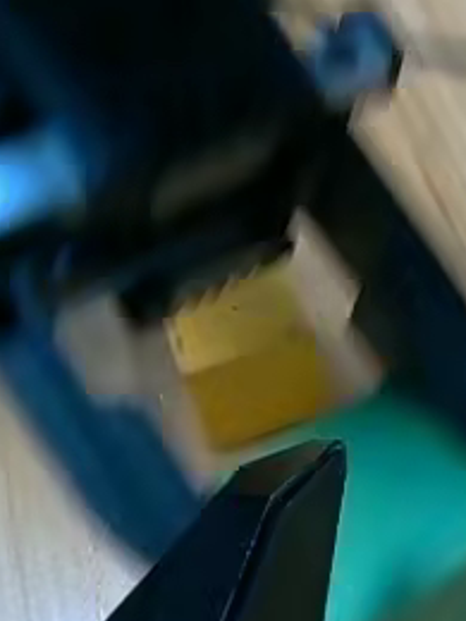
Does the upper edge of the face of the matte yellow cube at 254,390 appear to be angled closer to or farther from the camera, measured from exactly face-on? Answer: closer
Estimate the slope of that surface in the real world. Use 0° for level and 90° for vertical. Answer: 84 deg
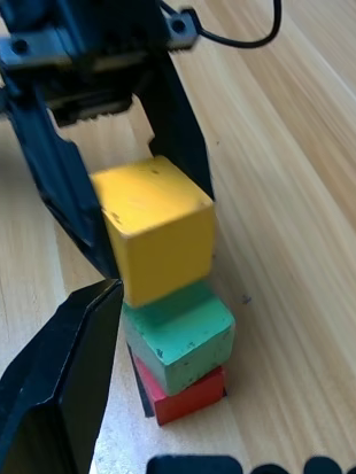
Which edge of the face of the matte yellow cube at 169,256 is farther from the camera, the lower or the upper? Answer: lower
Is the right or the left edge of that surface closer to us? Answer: left
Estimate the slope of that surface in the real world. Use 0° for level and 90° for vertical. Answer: 82 deg
